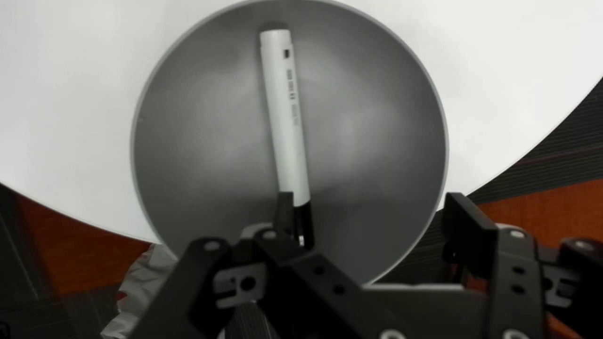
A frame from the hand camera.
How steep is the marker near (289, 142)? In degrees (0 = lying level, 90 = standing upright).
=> 4°
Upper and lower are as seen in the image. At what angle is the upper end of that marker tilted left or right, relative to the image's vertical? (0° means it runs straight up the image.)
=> left by 9°
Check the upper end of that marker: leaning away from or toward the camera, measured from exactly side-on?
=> toward
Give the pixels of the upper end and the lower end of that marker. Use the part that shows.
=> (271, 29) and (306, 249)
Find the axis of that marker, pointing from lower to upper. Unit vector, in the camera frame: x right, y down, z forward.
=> x=-0.14, y=-0.94, z=-0.30
